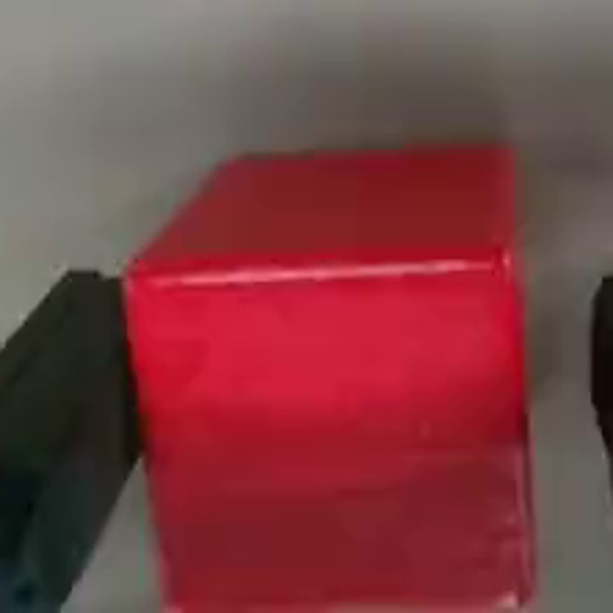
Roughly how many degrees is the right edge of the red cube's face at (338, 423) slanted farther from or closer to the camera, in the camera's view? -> closer to the camera by 7 degrees
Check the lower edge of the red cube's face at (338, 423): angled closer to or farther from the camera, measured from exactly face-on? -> farther from the camera
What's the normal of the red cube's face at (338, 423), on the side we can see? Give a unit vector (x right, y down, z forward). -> [-0.14, 0.38, -0.91]
